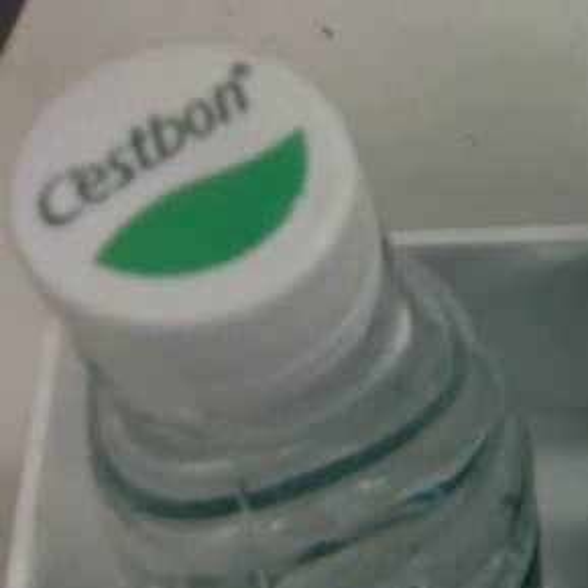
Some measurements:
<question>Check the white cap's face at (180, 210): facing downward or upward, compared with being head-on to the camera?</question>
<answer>Upward</answer>
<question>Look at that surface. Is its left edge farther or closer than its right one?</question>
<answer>Farther</answer>
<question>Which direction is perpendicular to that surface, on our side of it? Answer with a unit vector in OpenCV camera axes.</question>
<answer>(-0.19, -0.47, -0.86)</answer>
